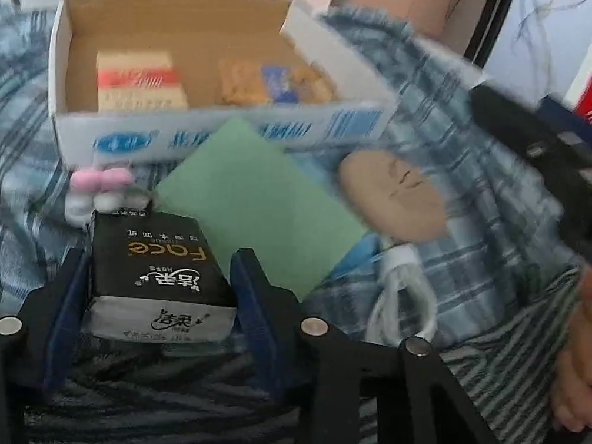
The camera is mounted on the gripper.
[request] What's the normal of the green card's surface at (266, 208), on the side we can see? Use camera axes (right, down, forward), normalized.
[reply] x=0.02, y=-0.30, z=-0.95
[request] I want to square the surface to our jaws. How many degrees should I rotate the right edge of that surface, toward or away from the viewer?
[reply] Turn it 20° away from the viewer.
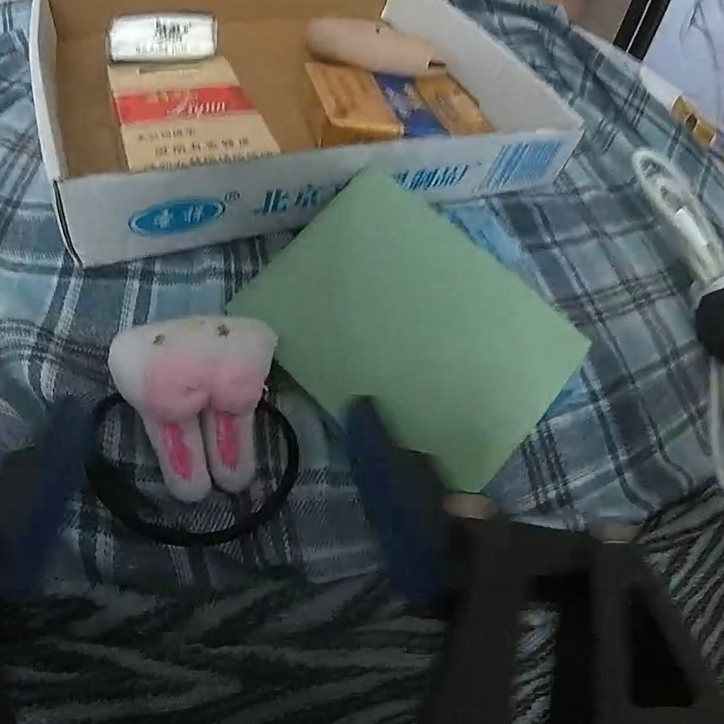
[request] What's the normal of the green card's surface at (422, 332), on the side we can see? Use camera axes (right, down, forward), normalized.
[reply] x=-0.02, y=-0.15, z=-0.99
